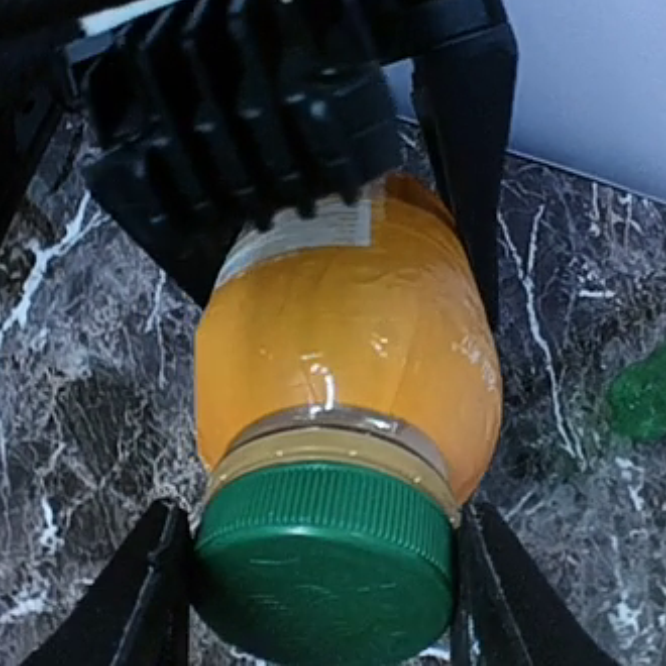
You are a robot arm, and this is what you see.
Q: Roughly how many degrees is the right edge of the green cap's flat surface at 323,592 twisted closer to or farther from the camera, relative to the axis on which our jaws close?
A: closer to the camera by 5 deg
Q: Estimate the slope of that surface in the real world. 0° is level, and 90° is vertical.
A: 60 deg
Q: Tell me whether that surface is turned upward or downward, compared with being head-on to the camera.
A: downward
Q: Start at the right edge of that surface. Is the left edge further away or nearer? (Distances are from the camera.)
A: further away
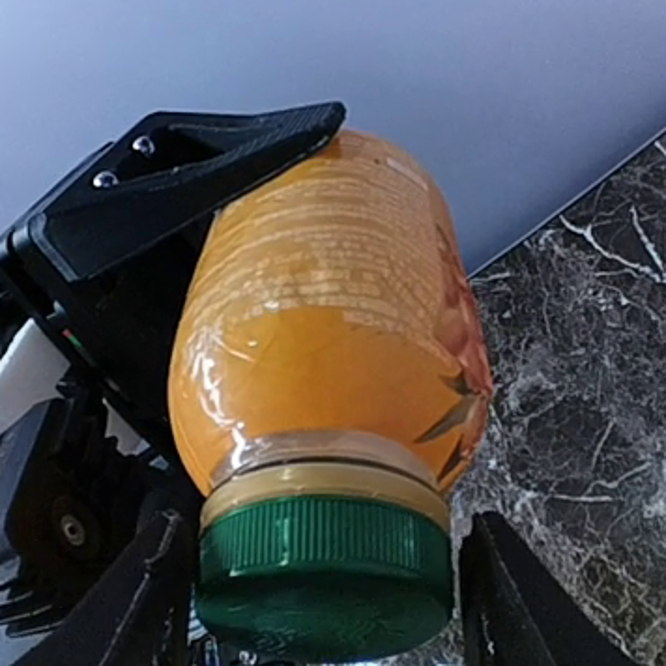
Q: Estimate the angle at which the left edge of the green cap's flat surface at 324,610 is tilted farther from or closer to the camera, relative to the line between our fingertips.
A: farther from the camera by 1 deg
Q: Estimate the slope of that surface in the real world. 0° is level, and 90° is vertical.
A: 77 deg
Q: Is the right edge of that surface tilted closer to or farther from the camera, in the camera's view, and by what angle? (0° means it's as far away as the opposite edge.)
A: closer to the camera by 4 deg
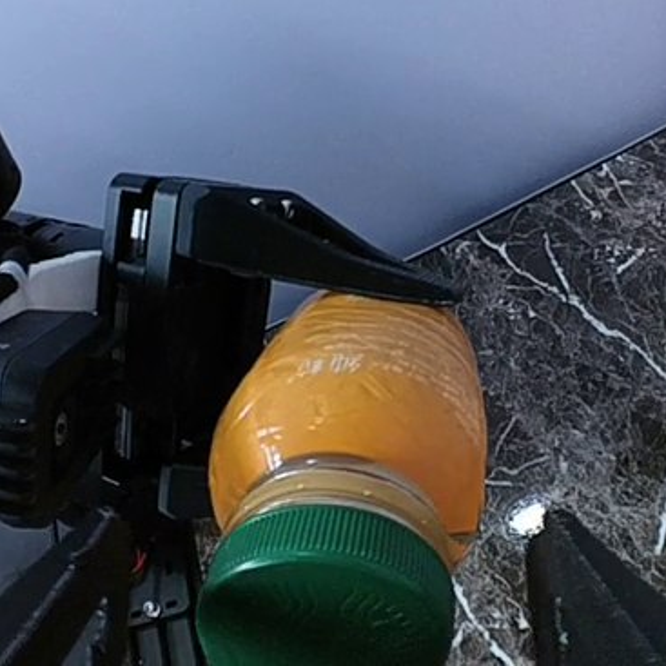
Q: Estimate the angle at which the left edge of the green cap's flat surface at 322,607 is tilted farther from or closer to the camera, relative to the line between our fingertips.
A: farther from the camera by 5 deg
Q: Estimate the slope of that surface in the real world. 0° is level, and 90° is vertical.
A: 60 deg
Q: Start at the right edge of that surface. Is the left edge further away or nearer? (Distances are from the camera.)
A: further away
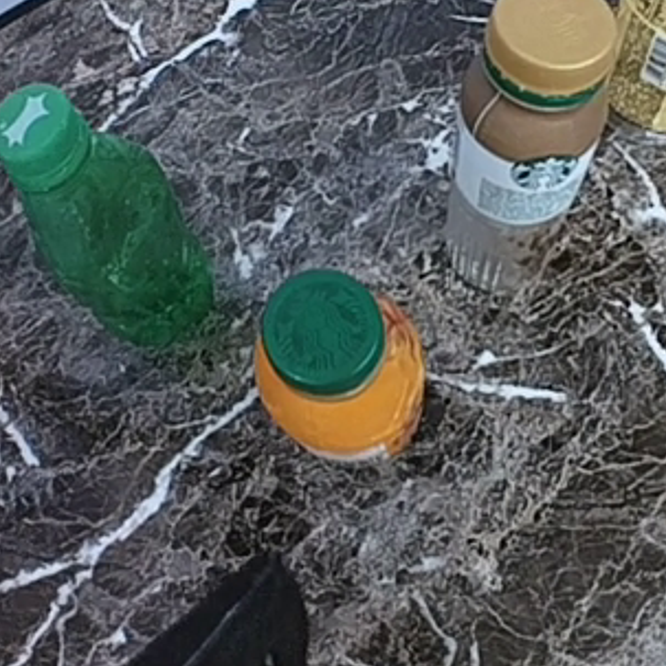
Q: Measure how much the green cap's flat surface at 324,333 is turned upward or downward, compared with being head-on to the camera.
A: upward by 14 deg
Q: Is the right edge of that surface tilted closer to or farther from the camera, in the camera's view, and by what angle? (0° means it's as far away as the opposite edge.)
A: closer to the camera by 7 deg
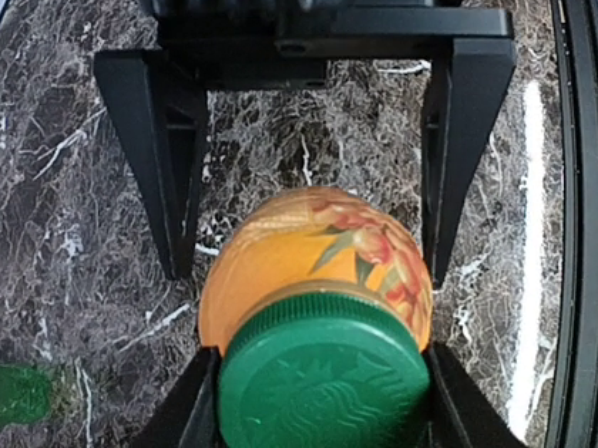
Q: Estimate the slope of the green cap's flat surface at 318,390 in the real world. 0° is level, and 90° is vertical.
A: 25 deg
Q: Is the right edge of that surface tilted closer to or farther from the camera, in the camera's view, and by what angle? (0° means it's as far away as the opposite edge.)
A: farther from the camera by 3 deg
